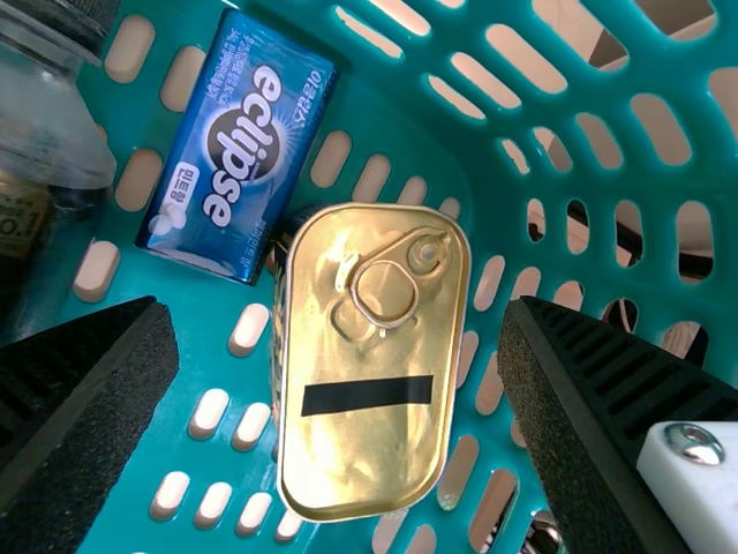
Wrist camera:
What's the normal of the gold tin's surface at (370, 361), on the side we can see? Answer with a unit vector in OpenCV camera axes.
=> x=0.30, y=0.21, z=-0.93
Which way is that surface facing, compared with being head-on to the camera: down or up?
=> down
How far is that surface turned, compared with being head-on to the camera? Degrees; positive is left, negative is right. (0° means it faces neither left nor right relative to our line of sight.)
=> -19
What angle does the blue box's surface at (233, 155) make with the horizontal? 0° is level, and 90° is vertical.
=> 4 degrees
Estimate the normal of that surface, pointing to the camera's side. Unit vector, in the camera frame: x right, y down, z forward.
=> x=0.27, y=0.19, z=-0.94
